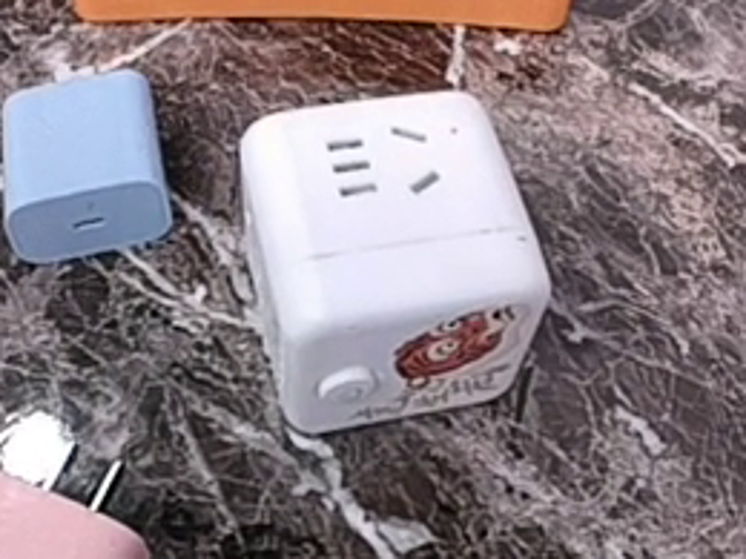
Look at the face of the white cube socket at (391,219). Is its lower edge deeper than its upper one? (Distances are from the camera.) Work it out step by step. Normal (right, down, forward): (0.07, -0.52, -0.85)
Result: No
